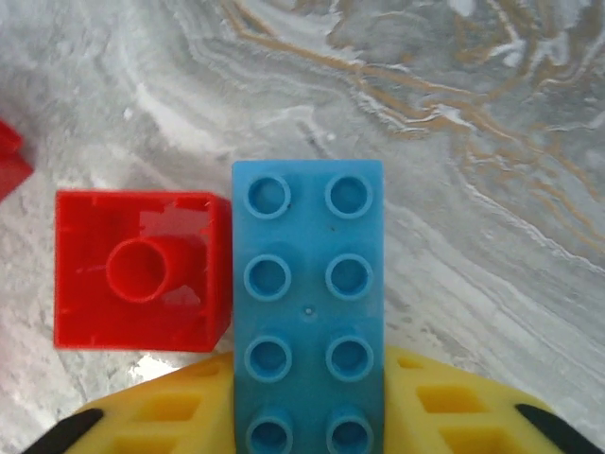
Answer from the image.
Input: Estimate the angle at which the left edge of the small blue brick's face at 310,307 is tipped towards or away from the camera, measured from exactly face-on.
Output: 3° towards
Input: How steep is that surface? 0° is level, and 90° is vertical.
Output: 2°
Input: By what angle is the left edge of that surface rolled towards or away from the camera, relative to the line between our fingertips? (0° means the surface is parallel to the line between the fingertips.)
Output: 2° towards
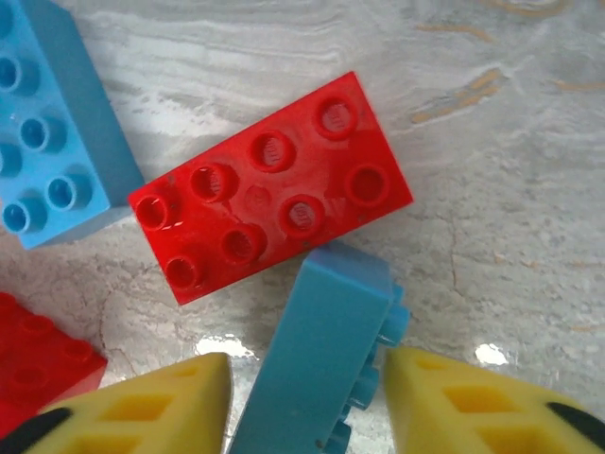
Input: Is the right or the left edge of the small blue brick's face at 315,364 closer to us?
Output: Right
